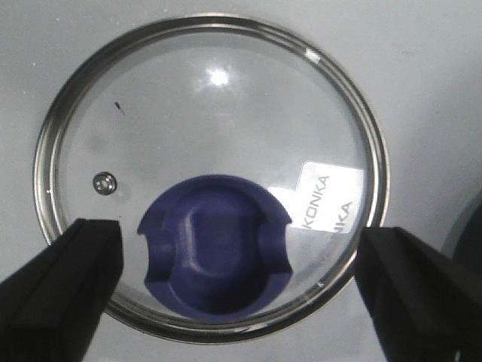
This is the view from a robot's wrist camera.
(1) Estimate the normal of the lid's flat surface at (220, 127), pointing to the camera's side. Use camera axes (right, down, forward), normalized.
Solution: x=0.08, y=0.33, z=-0.94
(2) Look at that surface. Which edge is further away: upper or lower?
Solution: Lower.
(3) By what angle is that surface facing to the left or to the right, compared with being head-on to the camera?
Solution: Right by 2°.
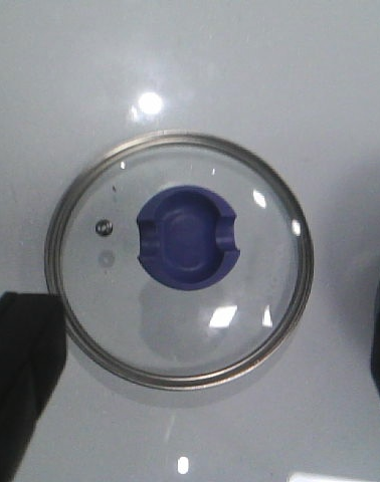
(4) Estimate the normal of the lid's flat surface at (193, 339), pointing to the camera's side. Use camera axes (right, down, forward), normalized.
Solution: x=0.08, y=-0.22, z=-0.97
